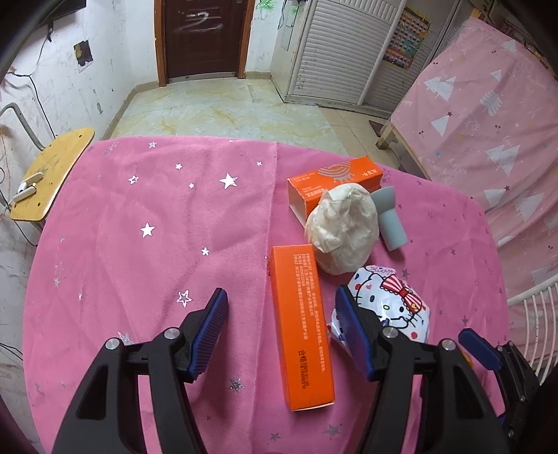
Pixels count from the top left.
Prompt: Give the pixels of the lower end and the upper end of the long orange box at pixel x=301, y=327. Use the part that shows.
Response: x=310, y=409 and x=290, y=244

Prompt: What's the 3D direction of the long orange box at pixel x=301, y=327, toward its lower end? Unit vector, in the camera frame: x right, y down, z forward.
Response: [0.10, 0.89, -0.44]

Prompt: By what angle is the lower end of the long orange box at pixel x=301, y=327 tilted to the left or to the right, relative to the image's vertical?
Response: 7° right

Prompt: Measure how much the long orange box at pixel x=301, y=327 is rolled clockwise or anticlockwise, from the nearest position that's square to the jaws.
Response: 8° anticlockwise

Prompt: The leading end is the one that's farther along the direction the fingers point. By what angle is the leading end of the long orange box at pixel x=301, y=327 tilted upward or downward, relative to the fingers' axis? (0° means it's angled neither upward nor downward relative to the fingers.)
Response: 51° up

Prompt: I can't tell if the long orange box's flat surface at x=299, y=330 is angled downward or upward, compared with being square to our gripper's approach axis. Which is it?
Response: up

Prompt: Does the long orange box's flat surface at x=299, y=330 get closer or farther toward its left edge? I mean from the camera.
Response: closer

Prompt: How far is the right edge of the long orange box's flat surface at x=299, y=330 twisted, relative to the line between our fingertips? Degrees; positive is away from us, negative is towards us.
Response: 6

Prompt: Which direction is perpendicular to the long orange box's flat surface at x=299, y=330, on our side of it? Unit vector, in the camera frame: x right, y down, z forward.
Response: [0.12, -0.46, -0.88]

